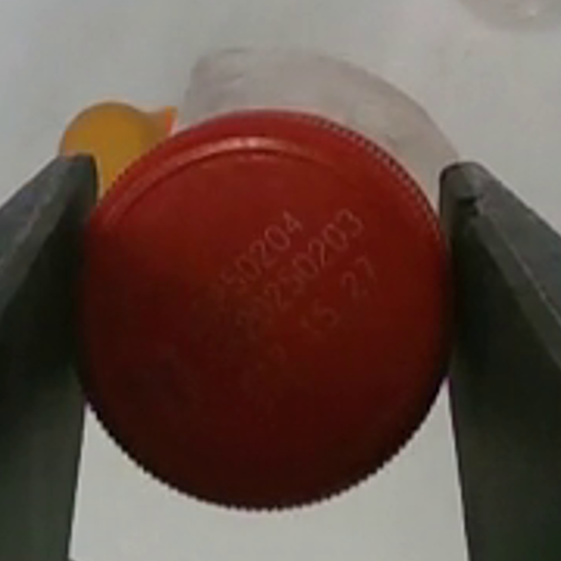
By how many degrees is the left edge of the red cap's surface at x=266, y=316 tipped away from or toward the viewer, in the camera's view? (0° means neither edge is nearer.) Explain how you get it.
Normal (right, down, forward): (-0.04, 0.20, -0.98)
Result: 3 degrees away

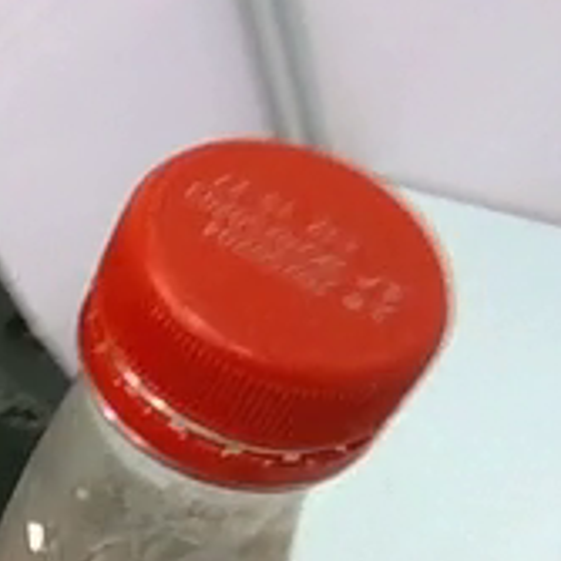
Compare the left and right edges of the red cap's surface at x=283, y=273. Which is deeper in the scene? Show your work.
Normal (right, down, forward): (0.24, -0.66, -0.71)
Result: right

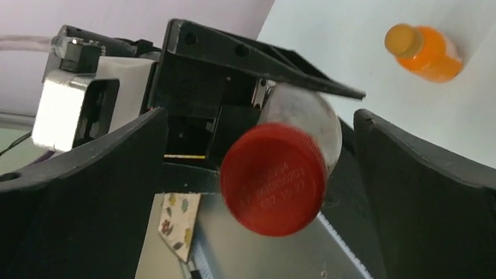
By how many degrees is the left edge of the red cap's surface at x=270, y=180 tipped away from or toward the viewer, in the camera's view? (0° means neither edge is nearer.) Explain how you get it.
Normal (right, down, forward): (-0.28, 0.12, -0.95)
Result: 13 degrees away

